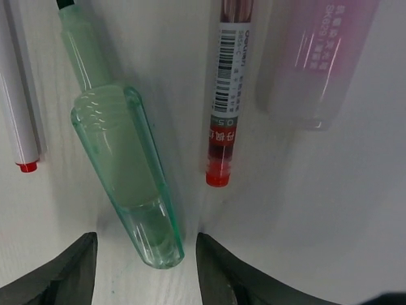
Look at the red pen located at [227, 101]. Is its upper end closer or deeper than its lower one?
Closer.

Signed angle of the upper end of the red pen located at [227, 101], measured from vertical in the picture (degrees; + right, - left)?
8

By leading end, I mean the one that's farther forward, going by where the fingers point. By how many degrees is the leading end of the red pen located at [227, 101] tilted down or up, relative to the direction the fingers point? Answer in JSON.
{"direction": "up", "degrees": 72}

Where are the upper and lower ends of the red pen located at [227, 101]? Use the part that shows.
[242, 0] and [215, 187]

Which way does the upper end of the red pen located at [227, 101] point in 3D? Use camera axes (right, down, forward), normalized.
[0.09, -0.91, -0.39]

